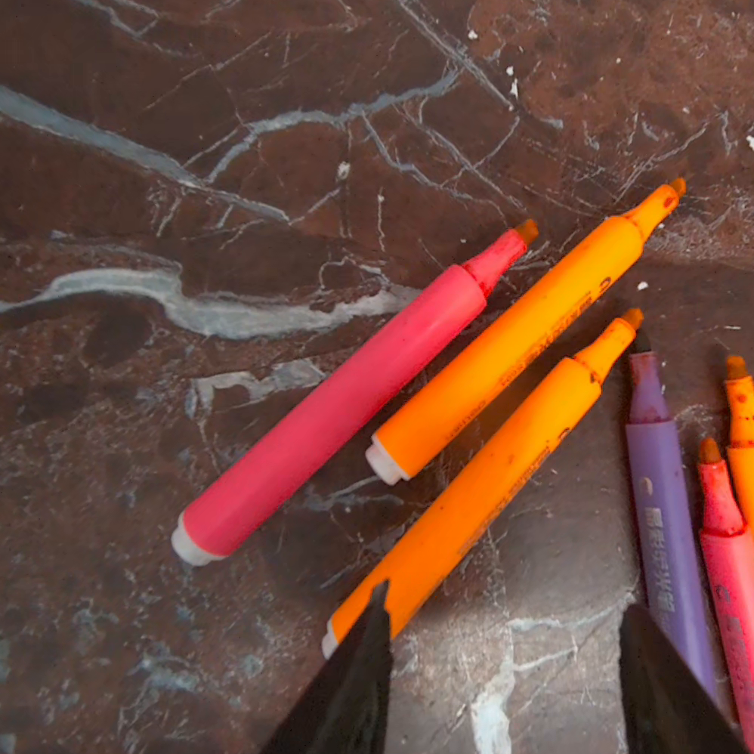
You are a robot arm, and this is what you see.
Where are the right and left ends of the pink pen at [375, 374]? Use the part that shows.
[534, 223] and [182, 558]
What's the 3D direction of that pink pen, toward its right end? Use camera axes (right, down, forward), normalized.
x=0.74, y=-0.68, z=-0.06
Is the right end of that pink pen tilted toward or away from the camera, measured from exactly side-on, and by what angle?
4 deg toward
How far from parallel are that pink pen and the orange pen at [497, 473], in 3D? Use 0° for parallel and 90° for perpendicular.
5 deg
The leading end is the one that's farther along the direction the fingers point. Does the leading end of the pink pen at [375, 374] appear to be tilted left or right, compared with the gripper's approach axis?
Right
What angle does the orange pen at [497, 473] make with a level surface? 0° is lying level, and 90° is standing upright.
3 deg
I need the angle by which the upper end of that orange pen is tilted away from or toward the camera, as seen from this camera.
4 deg away
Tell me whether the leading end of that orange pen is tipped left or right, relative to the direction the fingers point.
Right
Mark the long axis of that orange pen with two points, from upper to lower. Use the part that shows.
[637, 308] and [333, 664]
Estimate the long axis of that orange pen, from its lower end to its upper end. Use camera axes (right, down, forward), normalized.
x=0.71, y=-0.70, z=0.02
